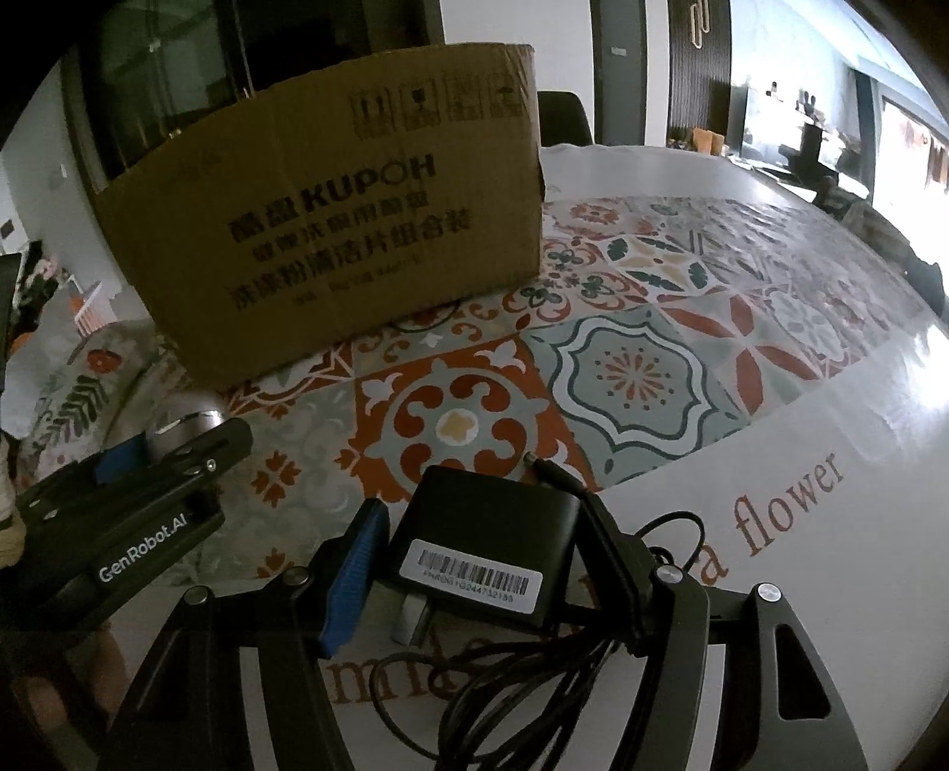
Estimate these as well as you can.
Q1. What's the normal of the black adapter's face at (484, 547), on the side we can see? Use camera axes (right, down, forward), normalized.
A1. [-0.09, -0.72, -0.69]

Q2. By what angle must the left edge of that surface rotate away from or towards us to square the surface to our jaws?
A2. Turn it towards us by 5°.

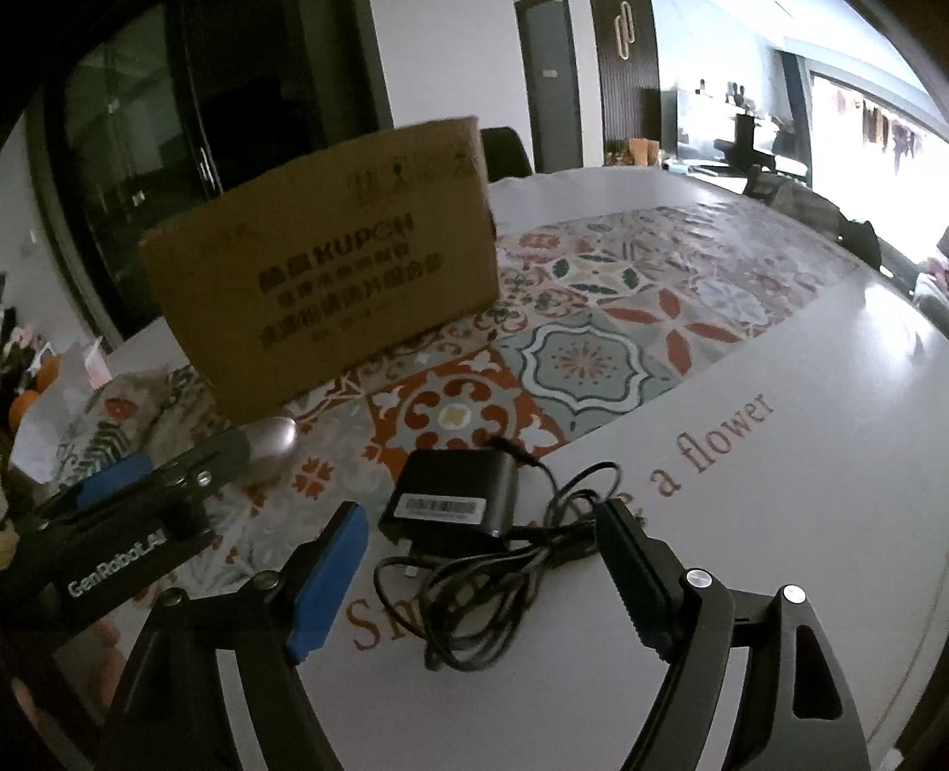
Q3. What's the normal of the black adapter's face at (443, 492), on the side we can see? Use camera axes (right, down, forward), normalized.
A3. [-0.23, -0.78, -0.58]

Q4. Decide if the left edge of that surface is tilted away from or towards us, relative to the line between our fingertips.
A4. Away from us.

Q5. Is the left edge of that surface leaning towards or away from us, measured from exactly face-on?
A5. Away from us.

